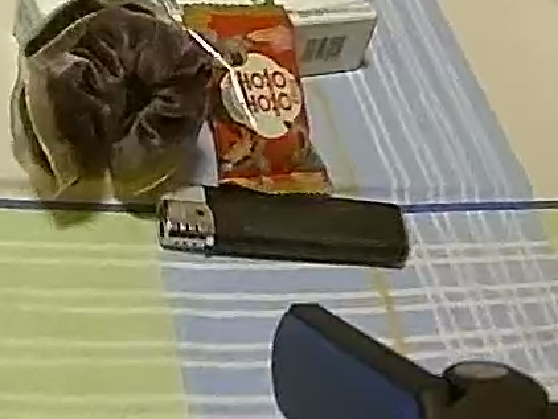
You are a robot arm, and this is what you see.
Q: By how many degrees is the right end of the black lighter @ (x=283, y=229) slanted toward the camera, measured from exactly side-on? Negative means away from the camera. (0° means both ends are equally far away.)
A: -16
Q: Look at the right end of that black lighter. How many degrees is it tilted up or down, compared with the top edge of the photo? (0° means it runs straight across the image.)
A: 6 deg down.
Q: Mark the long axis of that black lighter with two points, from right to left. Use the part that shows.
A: (x=411, y=241) and (x=156, y=215)
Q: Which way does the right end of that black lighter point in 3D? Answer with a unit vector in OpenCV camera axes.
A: x=0.96, y=0.11, z=0.27
